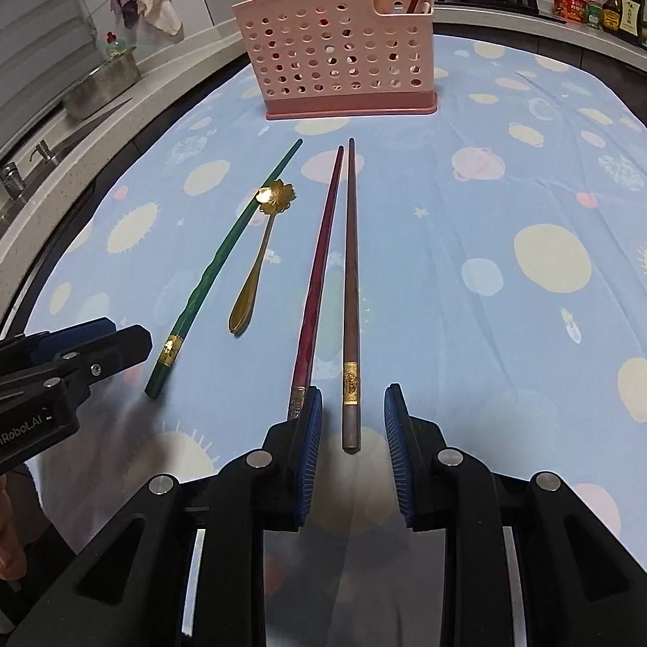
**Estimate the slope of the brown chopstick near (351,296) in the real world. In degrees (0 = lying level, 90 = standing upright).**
1°.

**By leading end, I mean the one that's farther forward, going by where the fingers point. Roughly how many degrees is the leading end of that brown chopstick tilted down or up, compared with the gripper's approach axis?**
Up by 44°.

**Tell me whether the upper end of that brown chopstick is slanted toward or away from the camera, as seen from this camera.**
Away.

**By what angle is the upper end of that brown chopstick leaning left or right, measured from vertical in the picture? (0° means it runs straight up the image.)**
0°.

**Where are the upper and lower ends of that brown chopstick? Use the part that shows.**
(351,138) and (351,454)

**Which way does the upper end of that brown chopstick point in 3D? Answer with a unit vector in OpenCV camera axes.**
[0.04, -0.87, 0.49]

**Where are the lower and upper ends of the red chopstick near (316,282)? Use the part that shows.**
(296,420) and (341,146)

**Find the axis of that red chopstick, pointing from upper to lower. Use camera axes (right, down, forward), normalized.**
[-0.11, 0.87, -0.48]

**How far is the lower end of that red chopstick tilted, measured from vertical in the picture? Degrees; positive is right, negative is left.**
-9

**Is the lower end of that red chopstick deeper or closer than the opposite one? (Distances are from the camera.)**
Closer.

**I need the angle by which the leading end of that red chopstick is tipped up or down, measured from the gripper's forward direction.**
Up by 45°.

